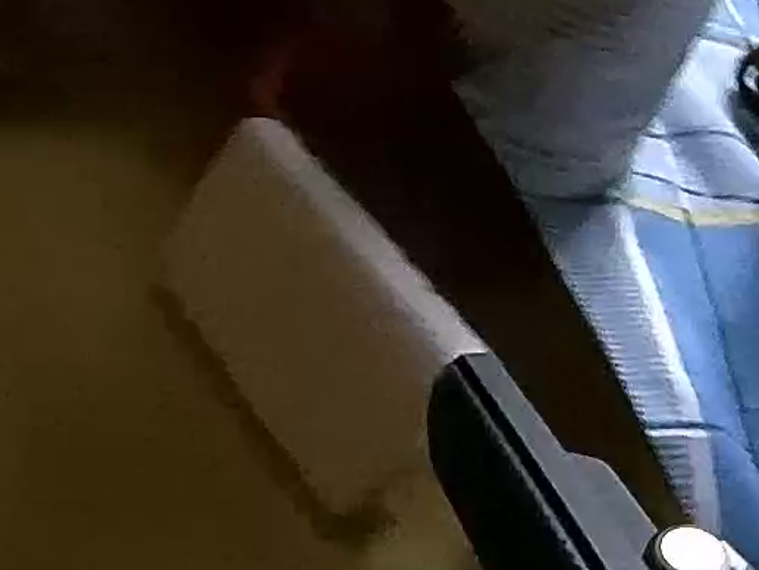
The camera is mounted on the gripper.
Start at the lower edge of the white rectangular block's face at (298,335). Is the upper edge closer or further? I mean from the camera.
Closer.
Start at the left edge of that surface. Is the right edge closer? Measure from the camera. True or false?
True.
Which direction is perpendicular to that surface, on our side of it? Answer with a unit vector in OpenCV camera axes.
(-0.60, 0.17, -0.78)
